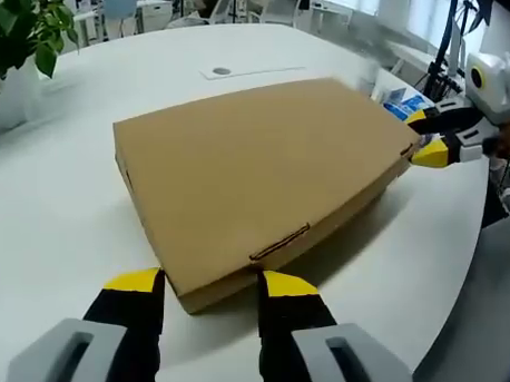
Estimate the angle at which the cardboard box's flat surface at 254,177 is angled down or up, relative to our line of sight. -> 42 deg up.
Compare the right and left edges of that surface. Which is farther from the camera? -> The right edge.
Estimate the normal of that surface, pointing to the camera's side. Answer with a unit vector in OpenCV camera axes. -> (0.14, -0.62, -0.77)
